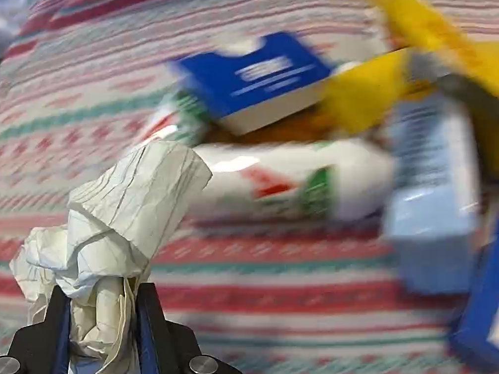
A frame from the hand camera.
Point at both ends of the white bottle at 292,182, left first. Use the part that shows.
189,179 and 393,185
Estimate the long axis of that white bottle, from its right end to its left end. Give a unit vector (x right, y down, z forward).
[-0.99, -0.02, 0.16]
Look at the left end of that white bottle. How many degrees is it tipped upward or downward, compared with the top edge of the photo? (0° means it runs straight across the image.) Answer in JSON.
{"direction": "up", "degrees": 2}
